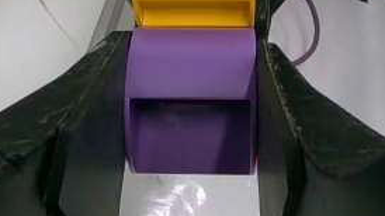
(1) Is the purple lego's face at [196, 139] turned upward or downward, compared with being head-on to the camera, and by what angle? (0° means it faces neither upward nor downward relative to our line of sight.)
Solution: downward by 15°
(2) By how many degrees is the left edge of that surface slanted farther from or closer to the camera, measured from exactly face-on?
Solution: farther from the camera by 5°
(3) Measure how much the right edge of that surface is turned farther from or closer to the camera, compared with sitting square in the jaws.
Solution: closer to the camera by 3°
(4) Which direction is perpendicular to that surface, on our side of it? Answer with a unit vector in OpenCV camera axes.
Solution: x=-0.09, y=0.21, z=-0.97
